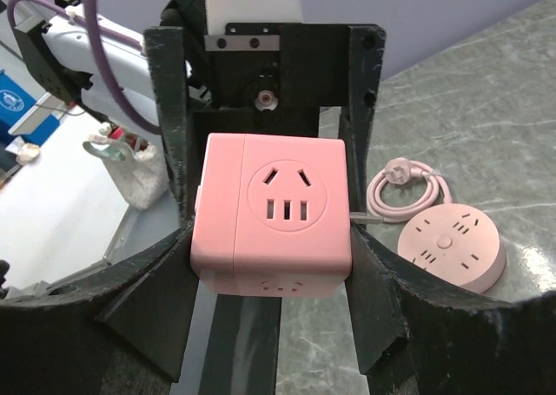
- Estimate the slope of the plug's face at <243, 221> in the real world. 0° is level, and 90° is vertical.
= 43 degrees
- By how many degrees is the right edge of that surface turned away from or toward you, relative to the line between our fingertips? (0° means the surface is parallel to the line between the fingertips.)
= away from me by 4 degrees
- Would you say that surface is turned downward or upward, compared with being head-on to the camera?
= upward
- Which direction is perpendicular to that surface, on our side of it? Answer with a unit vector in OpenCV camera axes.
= (0.05, -0.38, -0.92)
